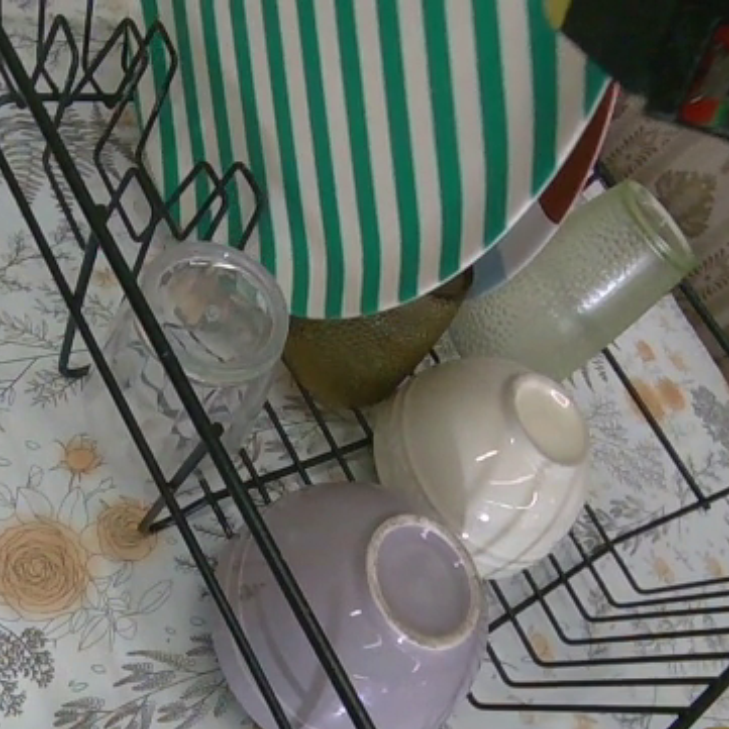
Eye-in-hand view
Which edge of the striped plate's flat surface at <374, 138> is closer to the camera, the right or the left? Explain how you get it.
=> Normal (right, down, forward): x=-0.62, y=0.16, z=-0.77
Result: right
